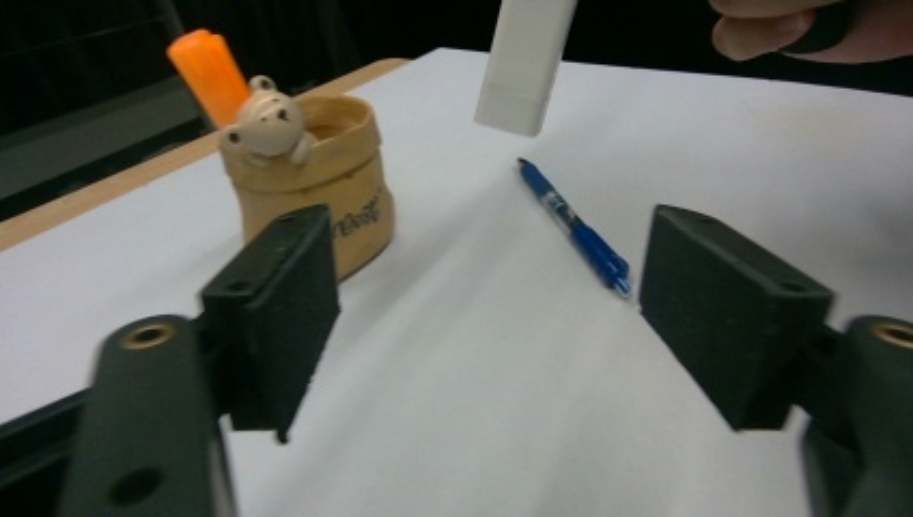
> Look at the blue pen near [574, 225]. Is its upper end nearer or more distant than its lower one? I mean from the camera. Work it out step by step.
Ends: upper [518, 161]; lower [632, 292]
Axis, lower to upper (right, down, forward): (-0.27, -0.59, 0.76)
Result: more distant
